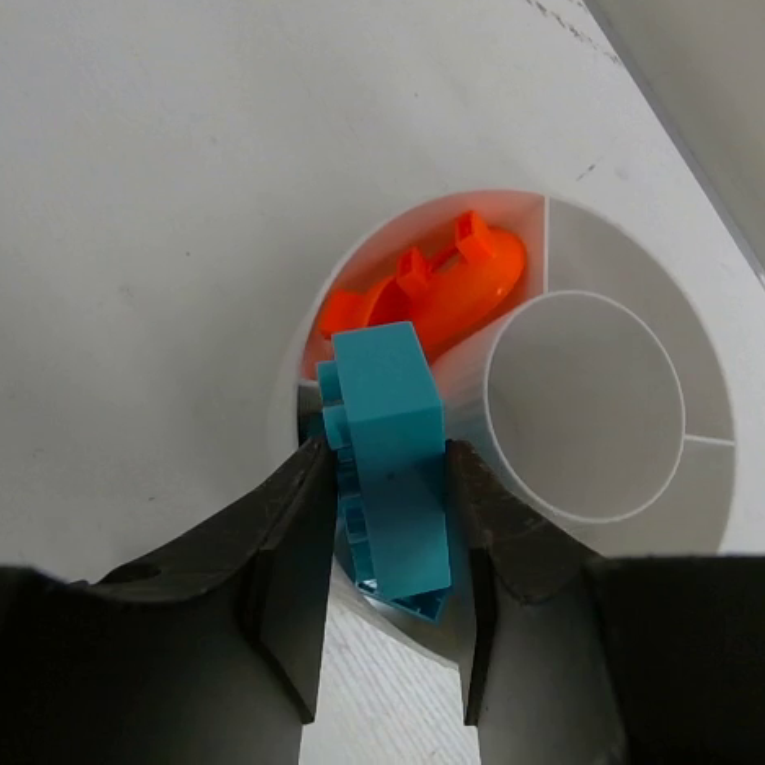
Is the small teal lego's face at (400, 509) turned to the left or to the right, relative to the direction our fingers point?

right

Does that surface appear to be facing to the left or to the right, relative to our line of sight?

right

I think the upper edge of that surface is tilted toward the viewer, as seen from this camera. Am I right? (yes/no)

yes

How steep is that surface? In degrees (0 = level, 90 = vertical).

45 deg

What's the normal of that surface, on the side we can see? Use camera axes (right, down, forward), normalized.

[0.14, 0.53, -0.83]

